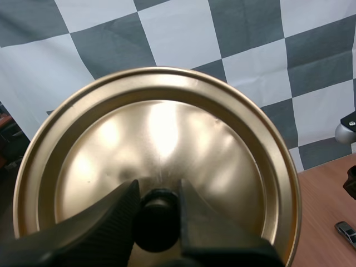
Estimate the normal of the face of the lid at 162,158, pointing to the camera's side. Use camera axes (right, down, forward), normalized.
(0.04, -0.08, -1.00)

